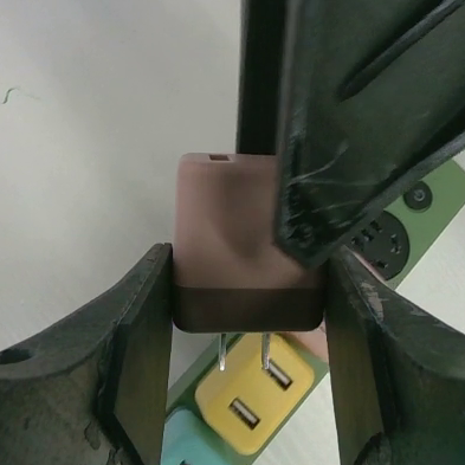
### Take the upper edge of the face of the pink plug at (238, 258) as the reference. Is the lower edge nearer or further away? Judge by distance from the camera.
Further away

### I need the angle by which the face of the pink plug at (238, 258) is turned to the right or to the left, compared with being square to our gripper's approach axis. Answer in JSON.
{"direction": "right", "degrees": 7}

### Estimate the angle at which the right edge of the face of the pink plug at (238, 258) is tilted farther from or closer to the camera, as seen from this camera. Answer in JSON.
{"direction": "farther", "degrees": 4}

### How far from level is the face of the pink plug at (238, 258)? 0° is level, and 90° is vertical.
21 degrees

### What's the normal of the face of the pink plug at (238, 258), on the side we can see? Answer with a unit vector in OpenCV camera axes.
x=0.05, y=0.25, z=-0.97

